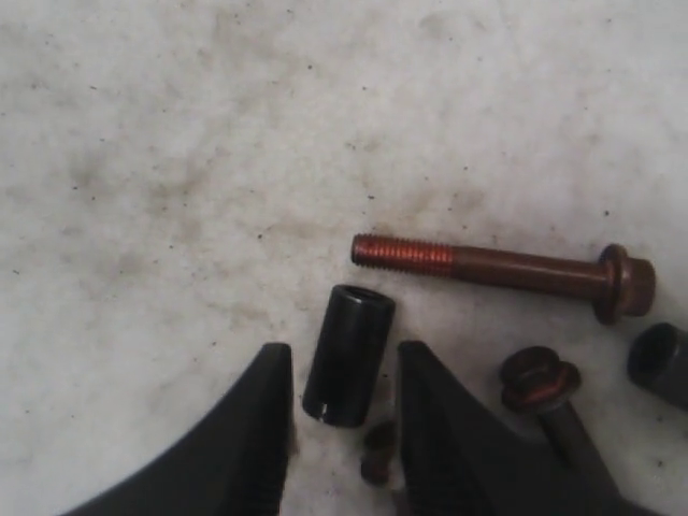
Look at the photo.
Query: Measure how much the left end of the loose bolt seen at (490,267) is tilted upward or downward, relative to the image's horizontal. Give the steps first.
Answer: Ends: left (351,247); right (655,292)
Result: Up by 8 deg
